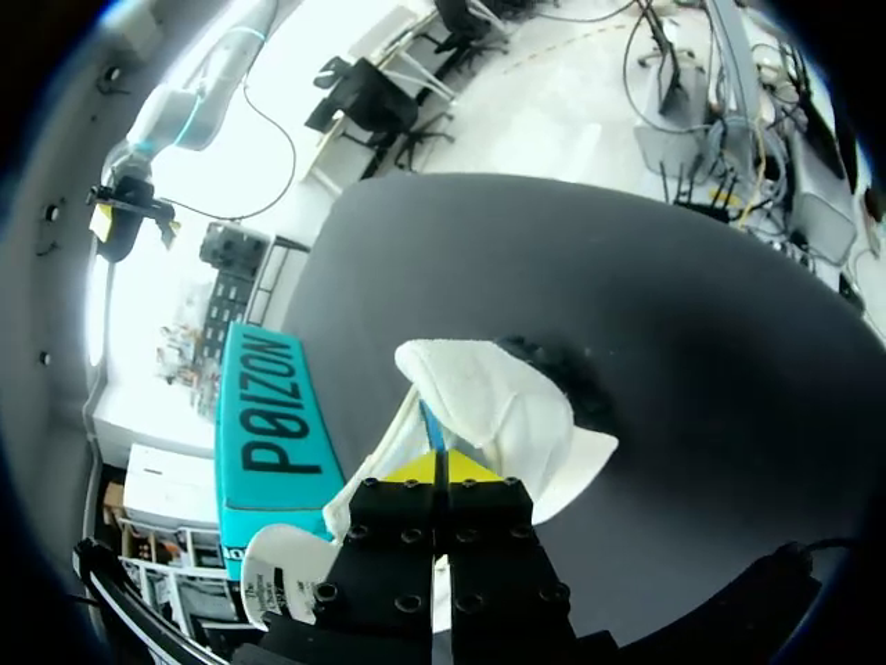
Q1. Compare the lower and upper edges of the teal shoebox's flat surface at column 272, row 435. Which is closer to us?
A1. the lower edge

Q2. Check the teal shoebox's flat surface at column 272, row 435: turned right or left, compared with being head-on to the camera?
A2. right

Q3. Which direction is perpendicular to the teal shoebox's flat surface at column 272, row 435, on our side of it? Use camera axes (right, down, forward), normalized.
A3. x=0.50, y=-0.84, z=-0.24

